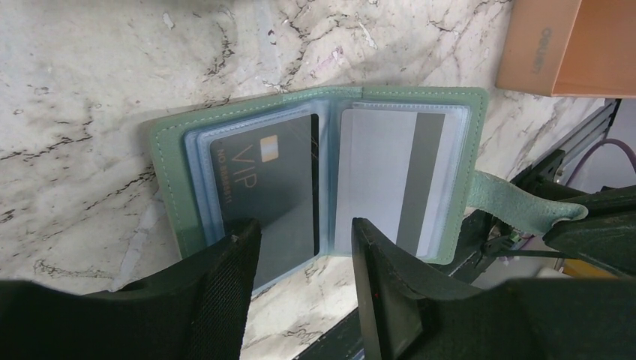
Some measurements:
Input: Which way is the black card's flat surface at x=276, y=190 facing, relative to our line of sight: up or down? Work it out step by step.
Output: Normal (right, down, forward): (0.60, 0.38, -0.70)
Result: down
